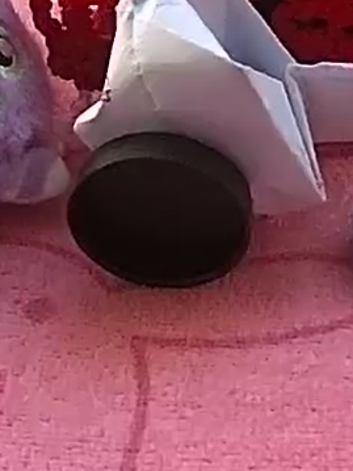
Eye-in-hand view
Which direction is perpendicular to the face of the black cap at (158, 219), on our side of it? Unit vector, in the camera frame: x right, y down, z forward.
(-0.14, 0.65, -0.74)
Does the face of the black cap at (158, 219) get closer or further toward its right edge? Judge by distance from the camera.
Closer
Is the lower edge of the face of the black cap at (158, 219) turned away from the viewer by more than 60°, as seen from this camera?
No
